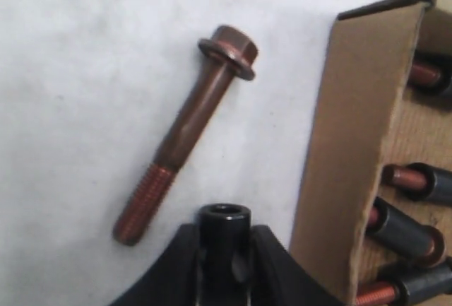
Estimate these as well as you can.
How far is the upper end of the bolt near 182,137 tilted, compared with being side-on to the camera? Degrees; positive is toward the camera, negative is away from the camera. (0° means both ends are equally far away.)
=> 4
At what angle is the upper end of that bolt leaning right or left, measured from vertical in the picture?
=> 30 degrees right
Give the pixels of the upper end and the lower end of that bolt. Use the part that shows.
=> 241,32 and 121,243
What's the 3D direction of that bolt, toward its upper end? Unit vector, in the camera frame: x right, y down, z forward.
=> x=0.50, y=-0.87, z=-0.03
